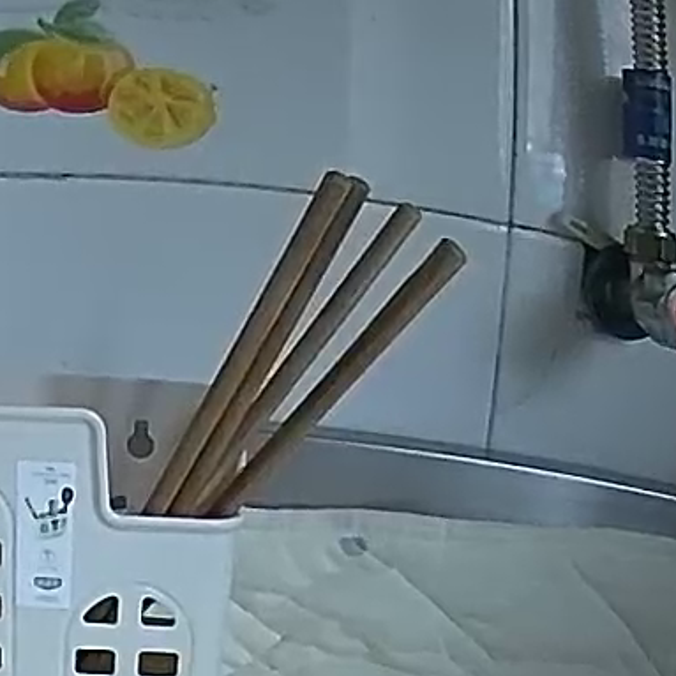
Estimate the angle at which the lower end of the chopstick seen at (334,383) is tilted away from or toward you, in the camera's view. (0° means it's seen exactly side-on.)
19 deg away from me
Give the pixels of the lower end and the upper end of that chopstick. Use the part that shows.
(208,522) and (460,247)
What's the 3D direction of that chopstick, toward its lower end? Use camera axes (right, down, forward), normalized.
[-0.63, 0.72, 0.29]
